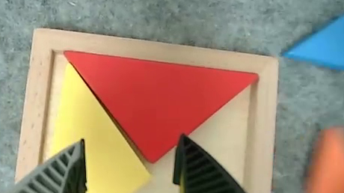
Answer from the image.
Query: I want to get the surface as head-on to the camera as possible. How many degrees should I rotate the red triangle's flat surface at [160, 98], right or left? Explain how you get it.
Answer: Normal (right, down, forward): [0.21, -0.13, -0.97]
Result: turn it 10° left
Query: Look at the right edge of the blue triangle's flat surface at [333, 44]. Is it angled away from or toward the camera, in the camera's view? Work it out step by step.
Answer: Normal (right, down, forward): [0.19, -0.10, -0.98]
Result: away
